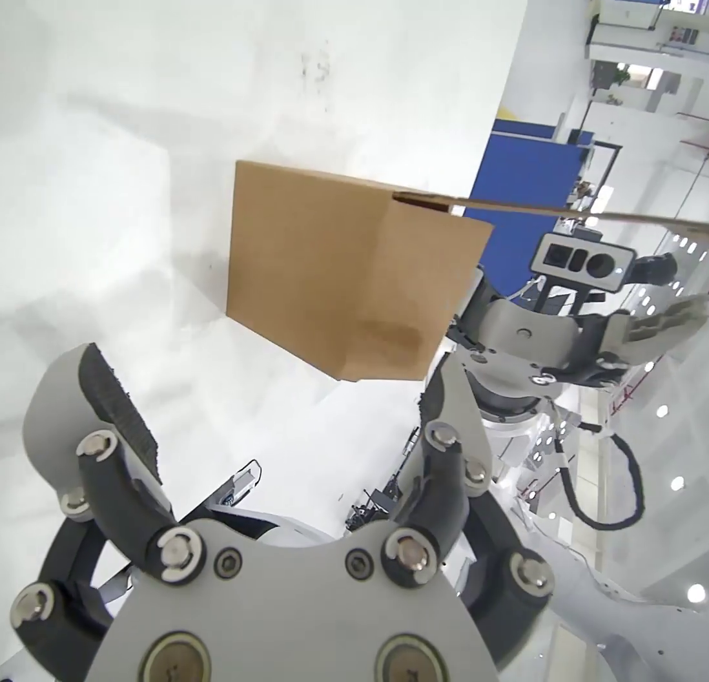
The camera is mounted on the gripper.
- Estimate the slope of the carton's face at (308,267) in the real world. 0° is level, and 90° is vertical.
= 89 degrees
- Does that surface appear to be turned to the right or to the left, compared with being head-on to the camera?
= To the left
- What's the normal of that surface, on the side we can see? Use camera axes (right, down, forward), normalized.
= (-0.46, 0.26, -0.85)
